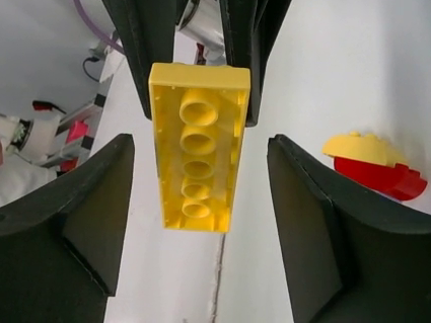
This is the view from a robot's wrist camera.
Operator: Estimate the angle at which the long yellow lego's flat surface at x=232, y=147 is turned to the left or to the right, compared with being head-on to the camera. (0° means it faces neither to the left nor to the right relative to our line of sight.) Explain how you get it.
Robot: Normal (right, down, forward): x=-0.08, y=0.79, z=-0.61
Result: To the left by 5 deg.
